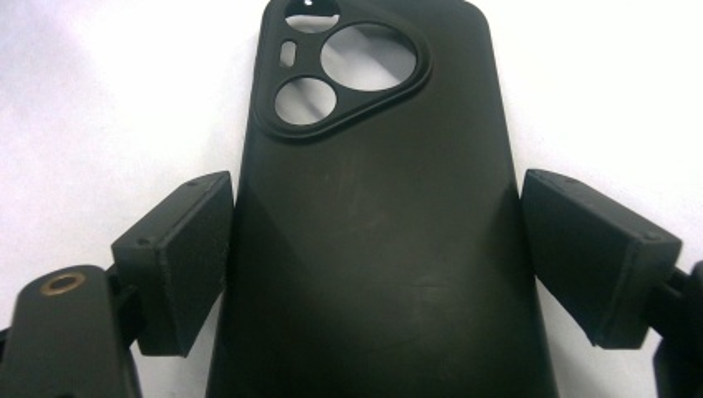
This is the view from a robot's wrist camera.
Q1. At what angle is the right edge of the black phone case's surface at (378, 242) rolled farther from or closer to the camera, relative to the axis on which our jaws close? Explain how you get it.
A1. Normal (right, down, forward): [0.00, -0.38, -0.93]
Line between the fingertips: [1.00, 0.01, 0.01]
Result: 1° closer.

